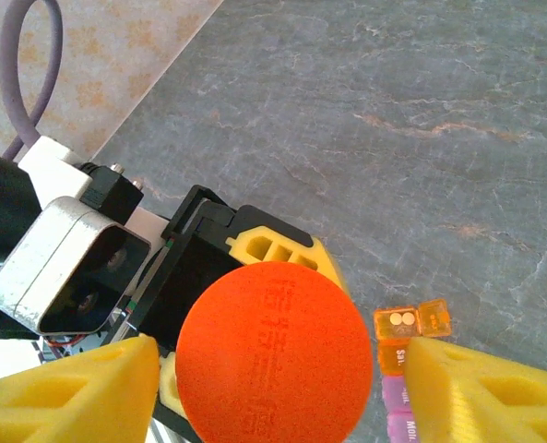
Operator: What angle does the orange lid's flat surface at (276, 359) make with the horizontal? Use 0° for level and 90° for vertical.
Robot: 28 degrees
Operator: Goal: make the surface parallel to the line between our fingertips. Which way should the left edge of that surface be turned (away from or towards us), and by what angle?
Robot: turn it away from us by 1 degree
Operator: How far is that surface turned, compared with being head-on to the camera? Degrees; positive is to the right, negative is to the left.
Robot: 1
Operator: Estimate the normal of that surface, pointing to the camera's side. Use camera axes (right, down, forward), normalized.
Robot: [0.00, -0.29, -0.96]
